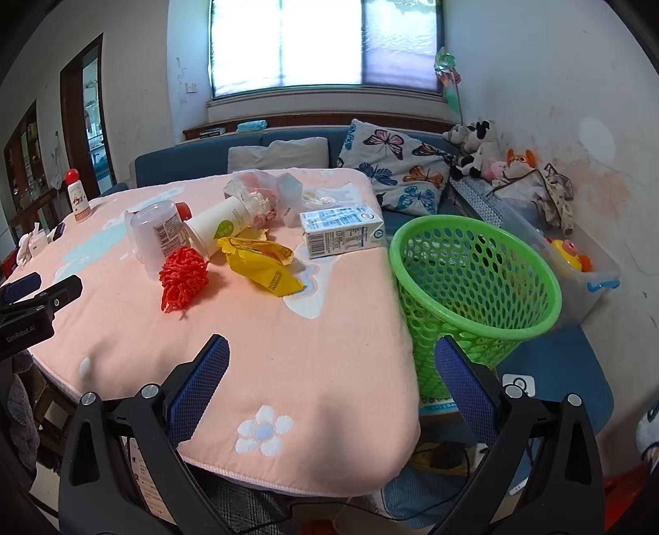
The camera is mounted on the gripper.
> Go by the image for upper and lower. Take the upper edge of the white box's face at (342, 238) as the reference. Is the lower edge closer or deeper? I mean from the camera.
deeper
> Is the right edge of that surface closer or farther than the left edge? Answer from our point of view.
farther
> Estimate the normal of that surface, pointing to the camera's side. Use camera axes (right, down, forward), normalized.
(0.25, 0.57, -0.79)
